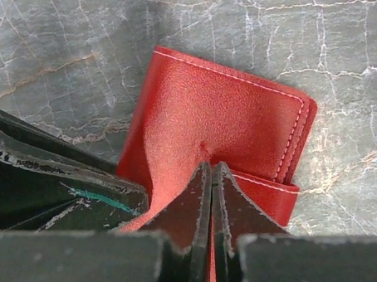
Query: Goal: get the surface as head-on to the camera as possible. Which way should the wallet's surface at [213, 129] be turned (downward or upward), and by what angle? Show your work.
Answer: Normal (right, down, forward): x=-0.20, y=0.14, z=-0.97
Result: turn it 6 degrees up
